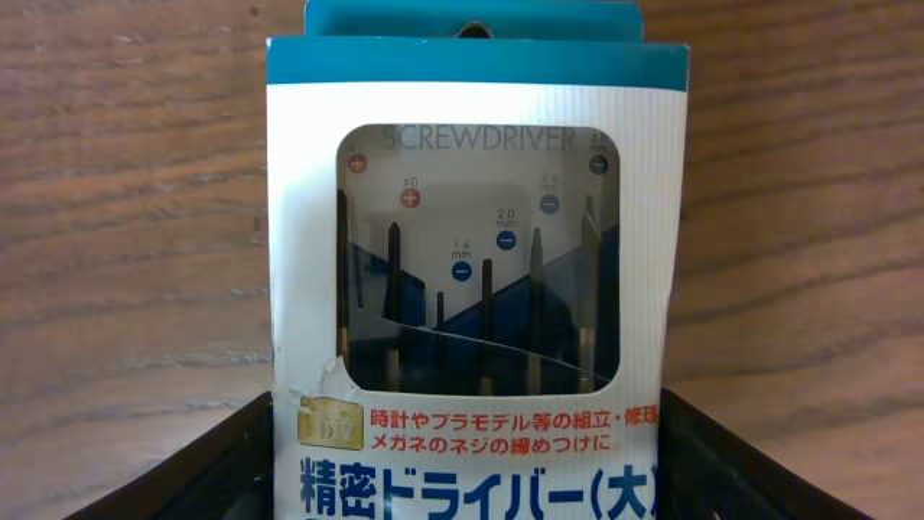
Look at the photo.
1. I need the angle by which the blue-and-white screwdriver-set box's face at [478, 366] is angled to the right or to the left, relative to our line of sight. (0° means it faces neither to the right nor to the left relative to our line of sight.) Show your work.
Normal (right, down, forward): (0.02, -0.09, -1.00)
Result: 3 degrees right
